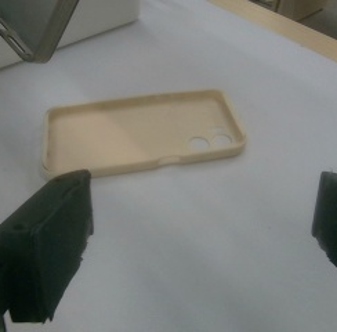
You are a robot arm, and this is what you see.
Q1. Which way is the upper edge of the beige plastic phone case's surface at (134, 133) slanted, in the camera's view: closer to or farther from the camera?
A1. farther

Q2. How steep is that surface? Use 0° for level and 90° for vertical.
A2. 0°

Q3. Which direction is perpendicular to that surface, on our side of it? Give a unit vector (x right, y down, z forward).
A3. x=0.01, y=-0.62, z=-0.78

